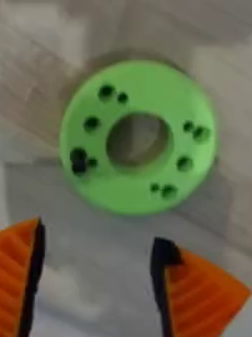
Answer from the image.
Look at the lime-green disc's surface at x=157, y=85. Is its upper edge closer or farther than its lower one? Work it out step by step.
Normal (right, down, forward): x=0.08, y=0.32, z=-0.94
Result: Closer.
